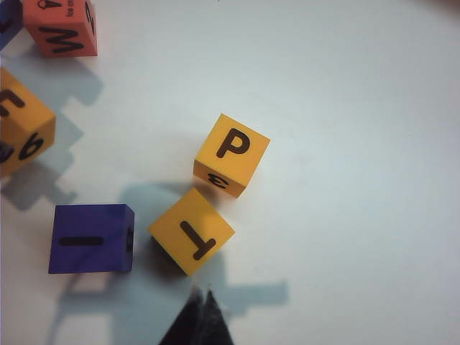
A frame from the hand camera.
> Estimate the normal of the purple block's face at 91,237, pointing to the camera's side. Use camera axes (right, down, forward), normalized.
[0.14, -0.27, -0.95]
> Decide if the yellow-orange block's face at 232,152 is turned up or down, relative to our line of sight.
up
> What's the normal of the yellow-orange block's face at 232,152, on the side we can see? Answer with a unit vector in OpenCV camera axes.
[0.14, -0.26, -0.95]
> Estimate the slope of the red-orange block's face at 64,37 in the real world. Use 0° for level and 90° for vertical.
90 degrees
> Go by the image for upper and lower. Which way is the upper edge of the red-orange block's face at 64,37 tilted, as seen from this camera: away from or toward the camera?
toward
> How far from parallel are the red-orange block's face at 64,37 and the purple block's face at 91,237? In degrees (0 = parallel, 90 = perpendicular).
90 degrees
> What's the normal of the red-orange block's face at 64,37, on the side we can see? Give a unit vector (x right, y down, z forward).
[0.15, 0.96, -0.24]
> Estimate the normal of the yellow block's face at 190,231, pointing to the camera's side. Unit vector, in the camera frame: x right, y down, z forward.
[0.14, -0.27, -0.95]
